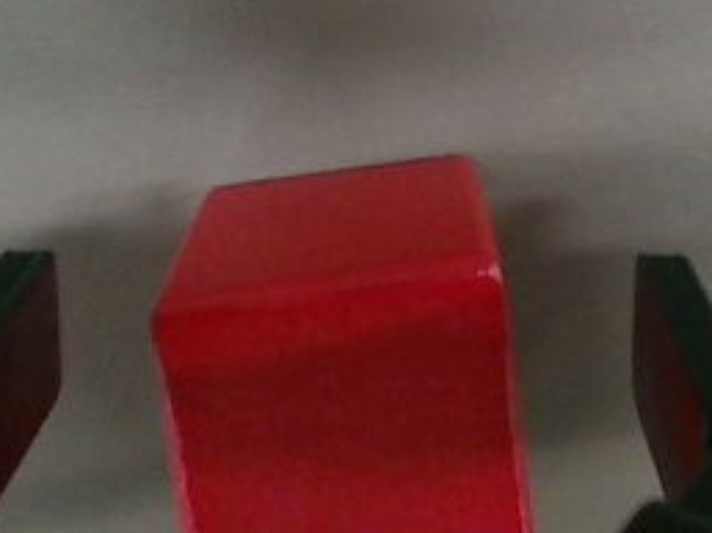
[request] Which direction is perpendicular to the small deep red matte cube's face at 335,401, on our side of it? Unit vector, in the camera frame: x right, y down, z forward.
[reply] x=0.01, y=0.37, z=-0.93
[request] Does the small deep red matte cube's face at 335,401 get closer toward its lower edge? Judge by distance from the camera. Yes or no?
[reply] no
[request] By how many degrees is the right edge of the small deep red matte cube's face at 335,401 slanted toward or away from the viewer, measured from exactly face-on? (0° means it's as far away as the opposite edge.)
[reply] 0°
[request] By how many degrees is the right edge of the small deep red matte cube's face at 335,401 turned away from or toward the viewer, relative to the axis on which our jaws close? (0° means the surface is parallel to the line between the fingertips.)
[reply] 4° away
